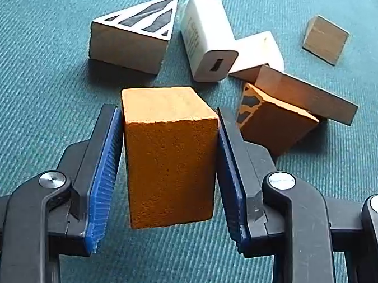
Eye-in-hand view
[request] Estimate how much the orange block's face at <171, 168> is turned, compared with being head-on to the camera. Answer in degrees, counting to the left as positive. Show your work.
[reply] Normal (right, down, forward): x=0.19, y=0.37, z=-0.91
Result: -9
